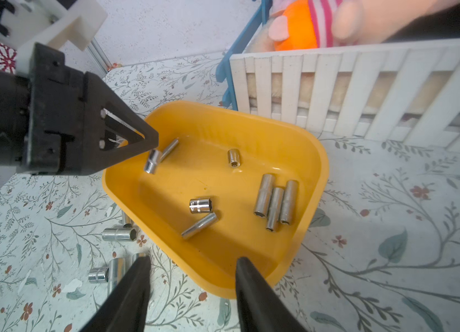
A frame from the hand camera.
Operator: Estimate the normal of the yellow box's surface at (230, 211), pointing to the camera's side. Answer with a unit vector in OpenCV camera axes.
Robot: [-0.18, -0.55, -0.81]
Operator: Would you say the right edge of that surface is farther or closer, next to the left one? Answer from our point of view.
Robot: closer
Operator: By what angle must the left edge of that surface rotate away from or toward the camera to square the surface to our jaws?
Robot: turn it 20° toward the camera
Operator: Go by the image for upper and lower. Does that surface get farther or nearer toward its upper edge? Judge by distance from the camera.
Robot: farther
